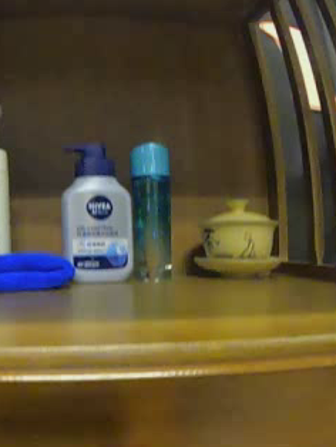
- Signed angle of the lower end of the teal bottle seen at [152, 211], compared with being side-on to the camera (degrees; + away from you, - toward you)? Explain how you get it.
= Ends: lower [153, 279]; upper [148, 142]
Axis, upper to lower (right, down, forward): x=0.01, y=1.00, z=0.04
Result: 0
